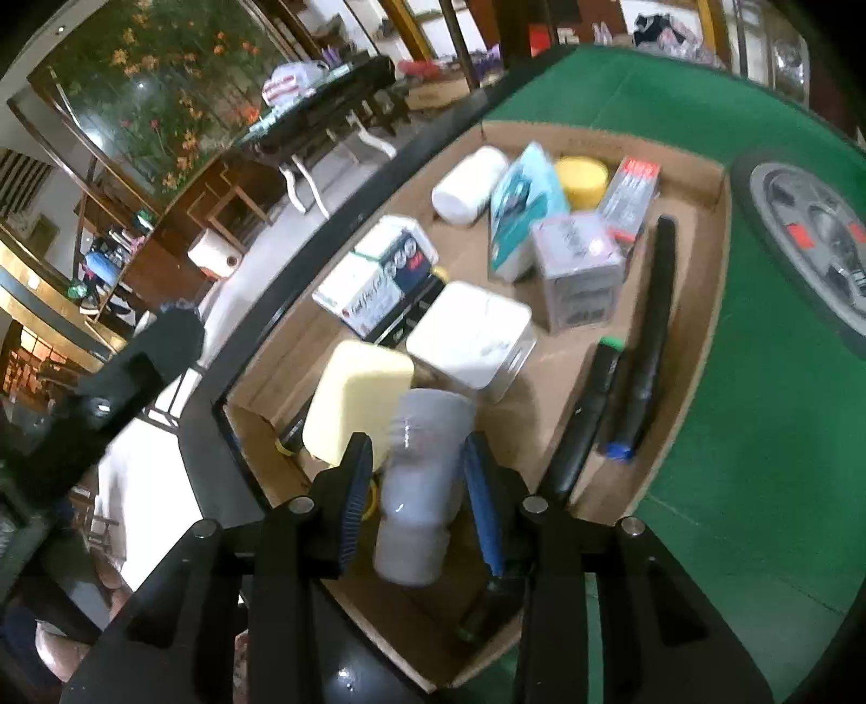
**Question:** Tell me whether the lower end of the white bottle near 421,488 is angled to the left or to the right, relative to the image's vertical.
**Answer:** left

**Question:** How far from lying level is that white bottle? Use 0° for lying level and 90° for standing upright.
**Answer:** 11°

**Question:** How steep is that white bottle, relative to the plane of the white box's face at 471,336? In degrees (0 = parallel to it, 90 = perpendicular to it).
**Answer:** 9°

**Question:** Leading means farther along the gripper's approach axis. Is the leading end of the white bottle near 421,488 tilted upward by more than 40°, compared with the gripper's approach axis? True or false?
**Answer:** true

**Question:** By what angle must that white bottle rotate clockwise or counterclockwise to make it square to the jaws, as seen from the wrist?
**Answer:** turn it 12° CCW

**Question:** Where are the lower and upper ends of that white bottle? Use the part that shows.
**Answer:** 401,585 and 439,390

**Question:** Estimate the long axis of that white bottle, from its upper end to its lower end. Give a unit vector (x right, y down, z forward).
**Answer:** x=-0.17, y=0.96, z=-0.23

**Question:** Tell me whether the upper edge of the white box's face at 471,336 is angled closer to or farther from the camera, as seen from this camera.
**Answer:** farther

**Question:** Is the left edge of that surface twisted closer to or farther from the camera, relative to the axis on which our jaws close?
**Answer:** farther

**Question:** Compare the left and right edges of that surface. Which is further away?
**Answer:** left

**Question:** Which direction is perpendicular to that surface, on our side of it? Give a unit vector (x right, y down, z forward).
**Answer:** x=-0.39, y=-0.43, z=-0.81

